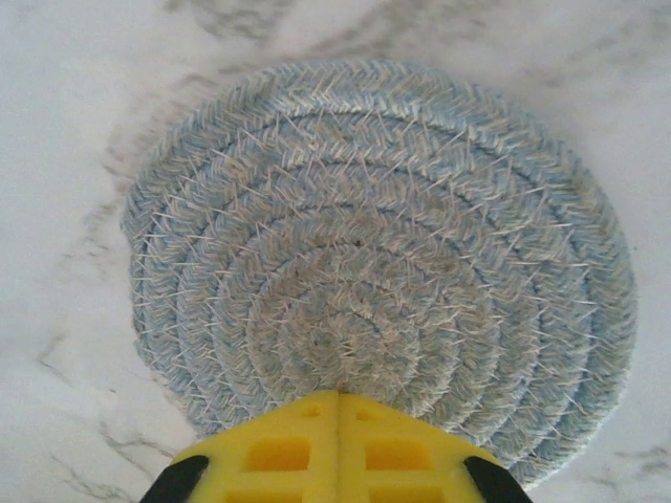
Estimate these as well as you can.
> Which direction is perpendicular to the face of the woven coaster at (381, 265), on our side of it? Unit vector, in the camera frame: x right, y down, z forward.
[-0.16, 0.32, -0.93]
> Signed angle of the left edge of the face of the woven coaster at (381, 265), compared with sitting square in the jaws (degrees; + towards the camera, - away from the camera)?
-9
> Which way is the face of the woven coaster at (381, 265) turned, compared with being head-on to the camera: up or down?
Down.
